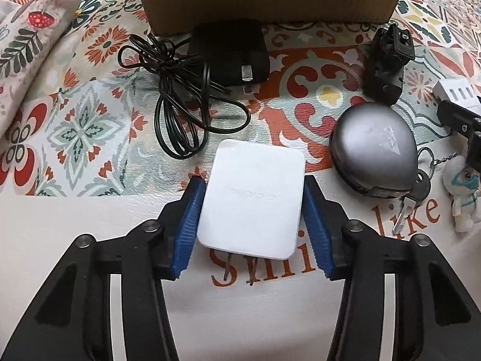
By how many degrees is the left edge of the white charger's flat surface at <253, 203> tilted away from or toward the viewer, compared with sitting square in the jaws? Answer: 1 deg toward
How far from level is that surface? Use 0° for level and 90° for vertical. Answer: 2 deg
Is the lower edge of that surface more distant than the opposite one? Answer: no
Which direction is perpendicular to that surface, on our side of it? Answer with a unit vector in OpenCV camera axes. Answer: x=-0.02, y=-0.27, z=-0.96
